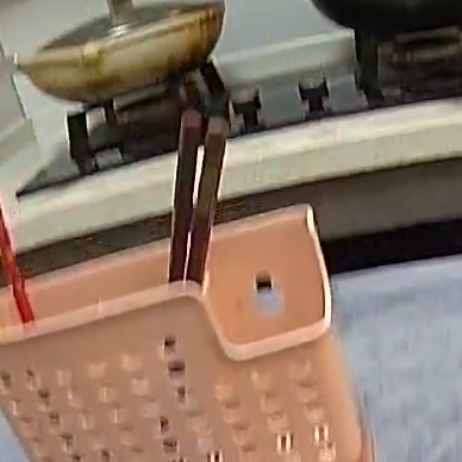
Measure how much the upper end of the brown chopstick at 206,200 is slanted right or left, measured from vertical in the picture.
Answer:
9 deg right
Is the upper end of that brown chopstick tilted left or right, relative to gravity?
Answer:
right
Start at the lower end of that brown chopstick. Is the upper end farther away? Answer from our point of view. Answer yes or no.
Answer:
no
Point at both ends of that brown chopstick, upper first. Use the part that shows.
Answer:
220,117 and 193,284
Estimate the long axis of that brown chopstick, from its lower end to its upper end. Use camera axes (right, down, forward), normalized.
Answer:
x=0.15, y=-0.86, z=-0.49
